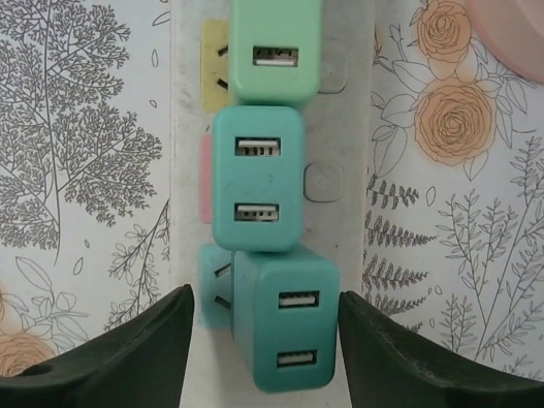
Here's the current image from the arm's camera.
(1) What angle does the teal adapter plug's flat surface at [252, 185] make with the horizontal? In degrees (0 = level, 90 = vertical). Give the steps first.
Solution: Normal (right, down, forward): x=0.04, y=0.03, z=-1.00
Up: x=0.07, y=0.02, z=-1.00
Result: 2°
